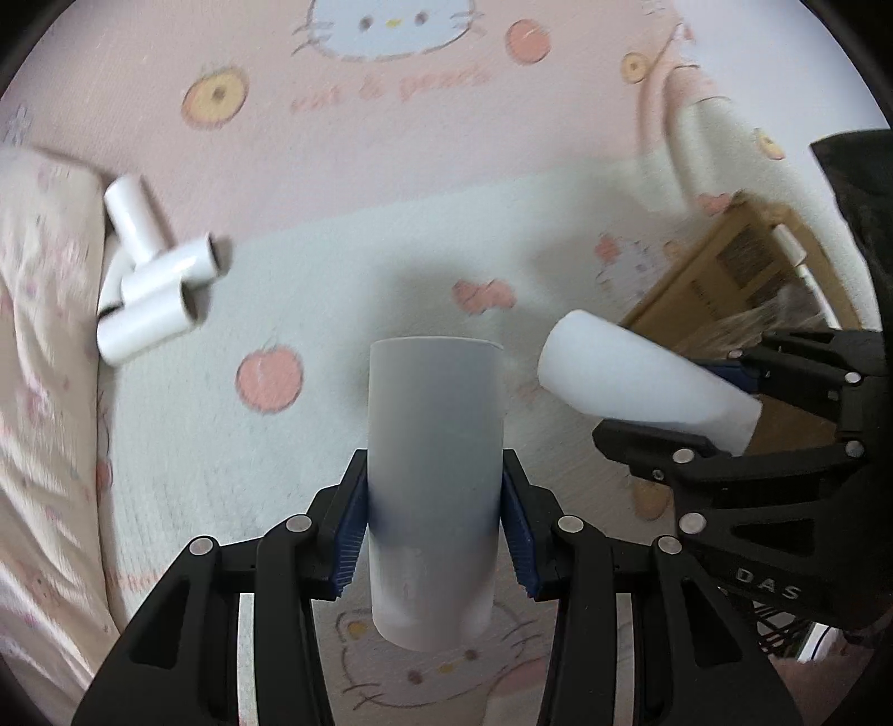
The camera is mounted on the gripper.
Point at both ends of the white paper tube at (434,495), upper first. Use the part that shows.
(437,337) and (432,651)

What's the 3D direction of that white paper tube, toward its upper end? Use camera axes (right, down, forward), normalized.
x=0.02, y=-0.99, z=0.11

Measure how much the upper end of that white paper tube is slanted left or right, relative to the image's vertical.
right by 1 deg

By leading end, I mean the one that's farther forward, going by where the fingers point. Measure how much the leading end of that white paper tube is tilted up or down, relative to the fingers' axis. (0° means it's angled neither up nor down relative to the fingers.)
up by 70 deg

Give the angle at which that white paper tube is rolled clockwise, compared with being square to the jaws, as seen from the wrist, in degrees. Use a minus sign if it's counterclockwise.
1

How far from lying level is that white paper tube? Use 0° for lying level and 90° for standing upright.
19 deg

